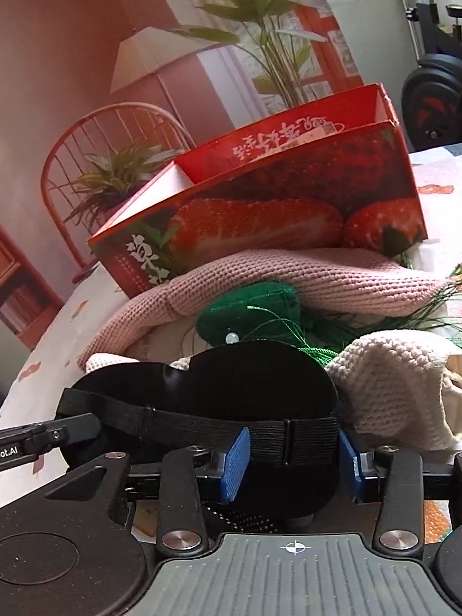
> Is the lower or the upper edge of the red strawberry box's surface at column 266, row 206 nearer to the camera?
The upper edge.
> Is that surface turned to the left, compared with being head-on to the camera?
Yep.
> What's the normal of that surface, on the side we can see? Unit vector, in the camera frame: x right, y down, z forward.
x=-0.29, y=0.67, z=-0.69
